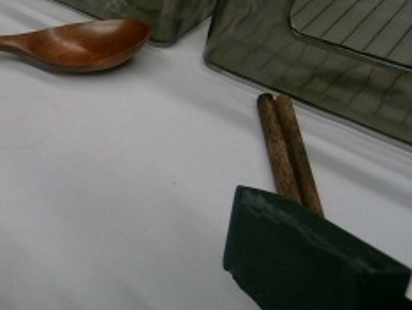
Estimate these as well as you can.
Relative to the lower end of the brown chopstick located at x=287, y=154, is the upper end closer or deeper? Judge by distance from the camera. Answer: Deeper
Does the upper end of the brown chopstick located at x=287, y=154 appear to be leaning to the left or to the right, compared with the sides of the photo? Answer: To the left
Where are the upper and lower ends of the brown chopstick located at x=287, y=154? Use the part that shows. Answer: x=269, y=92 and x=304, y=217
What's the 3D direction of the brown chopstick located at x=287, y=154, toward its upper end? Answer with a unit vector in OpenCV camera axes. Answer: (-0.08, -0.75, 0.66)
